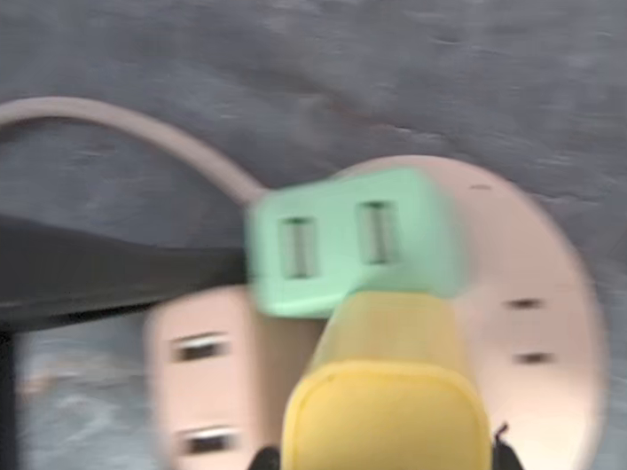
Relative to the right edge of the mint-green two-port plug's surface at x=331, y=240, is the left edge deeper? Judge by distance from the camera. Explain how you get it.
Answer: Normal (right, down, forward): [-0.25, -0.11, -0.96]
Result: Yes.
